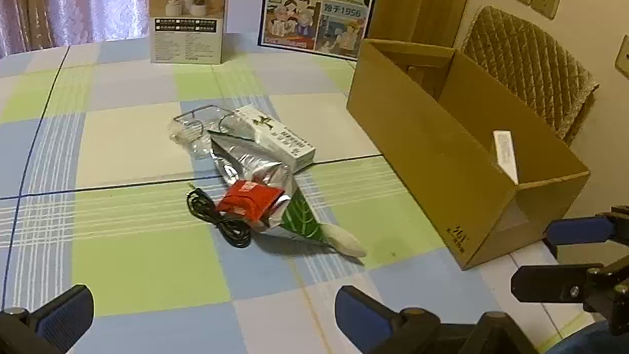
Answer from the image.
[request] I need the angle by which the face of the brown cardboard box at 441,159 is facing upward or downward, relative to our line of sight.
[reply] Down by 9 degrees
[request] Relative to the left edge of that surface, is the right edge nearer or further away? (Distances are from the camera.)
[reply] Nearer
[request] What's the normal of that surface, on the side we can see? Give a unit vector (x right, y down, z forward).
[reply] x=-0.91, y=0.13, z=-0.40
